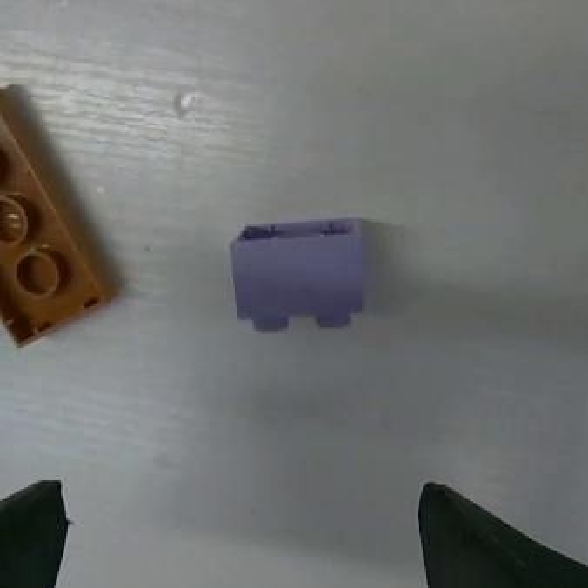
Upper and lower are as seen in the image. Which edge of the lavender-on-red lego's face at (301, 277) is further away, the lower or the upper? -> Lower
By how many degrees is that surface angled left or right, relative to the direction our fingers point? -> Left by 5°
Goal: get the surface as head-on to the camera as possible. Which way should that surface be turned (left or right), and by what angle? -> Turn it right by 2°
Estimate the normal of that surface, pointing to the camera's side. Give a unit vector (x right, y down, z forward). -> x=-0.04, y=0.19, z=-0.98
